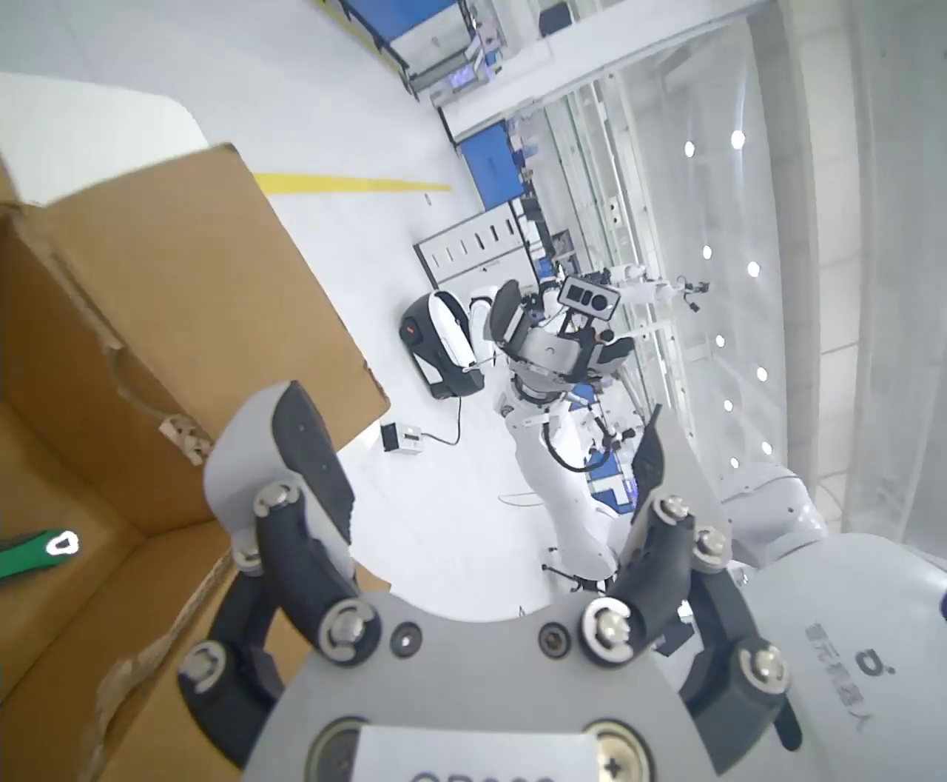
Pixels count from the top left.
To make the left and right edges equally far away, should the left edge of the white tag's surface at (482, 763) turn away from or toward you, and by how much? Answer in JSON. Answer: {"turn": "away", "degrees": 1}
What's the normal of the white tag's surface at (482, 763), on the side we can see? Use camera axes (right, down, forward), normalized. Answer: x=0.00, y=-0.83, z=-0.56
